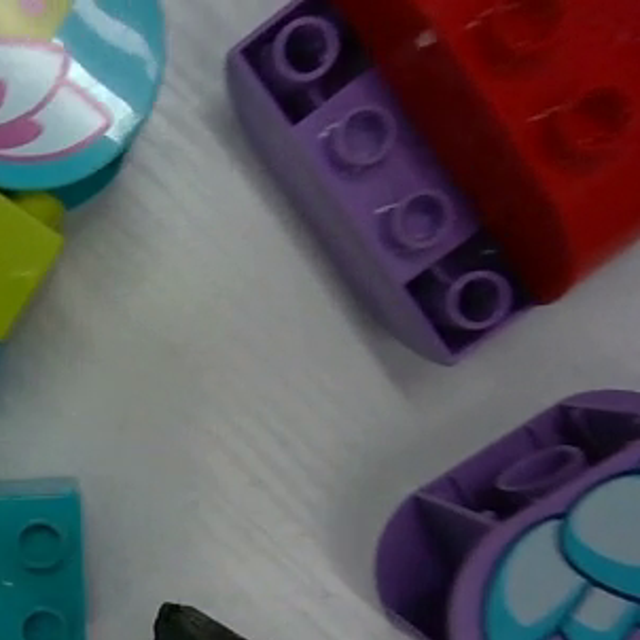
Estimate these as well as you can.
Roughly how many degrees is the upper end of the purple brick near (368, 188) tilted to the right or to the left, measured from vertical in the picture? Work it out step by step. Ends: upper (257, 29); lower (478, 347)
Result: to the left by 35°
